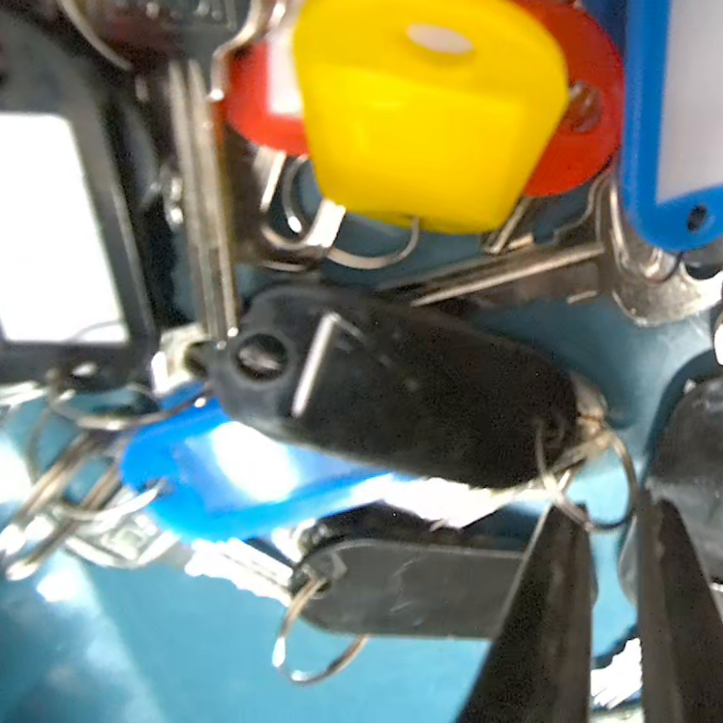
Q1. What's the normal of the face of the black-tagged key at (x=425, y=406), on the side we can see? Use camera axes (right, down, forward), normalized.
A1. [-0.02, 0.40, -0.91]

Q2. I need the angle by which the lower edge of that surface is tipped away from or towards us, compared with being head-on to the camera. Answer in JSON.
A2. {"direction": "away", "degrees": 27}

